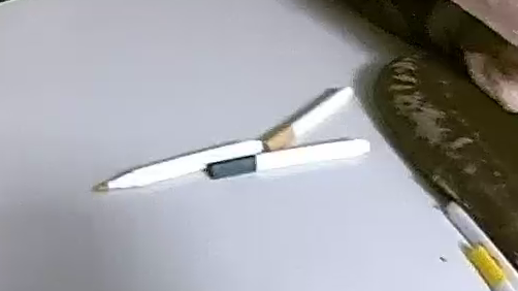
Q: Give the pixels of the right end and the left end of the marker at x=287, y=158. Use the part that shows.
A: x=369, y=147 and x=205, y=172
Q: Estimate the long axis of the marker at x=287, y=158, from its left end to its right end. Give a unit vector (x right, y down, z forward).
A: x=0.87, y=-0.14, z=0.47
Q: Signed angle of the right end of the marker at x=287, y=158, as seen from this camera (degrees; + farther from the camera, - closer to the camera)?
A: 31
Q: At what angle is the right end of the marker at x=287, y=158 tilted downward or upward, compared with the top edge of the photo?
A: Up by 9°
